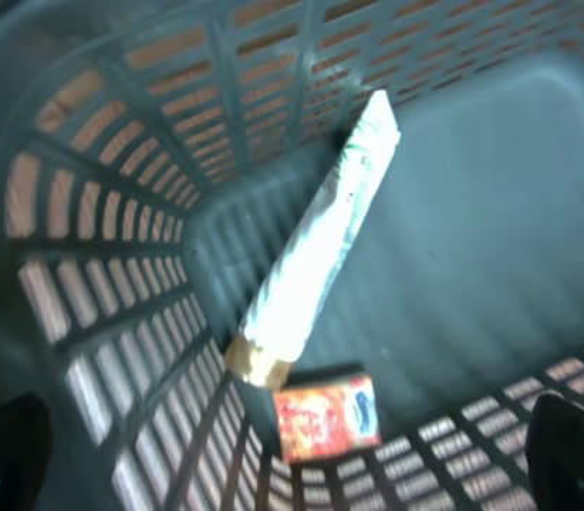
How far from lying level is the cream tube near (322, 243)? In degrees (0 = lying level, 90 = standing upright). 4°
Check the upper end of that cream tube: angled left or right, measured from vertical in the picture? right
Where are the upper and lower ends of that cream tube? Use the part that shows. (397, 98) and (248, 382)
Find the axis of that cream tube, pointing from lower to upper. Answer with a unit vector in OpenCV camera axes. x=0.46, y=-0.89, z=-0.04
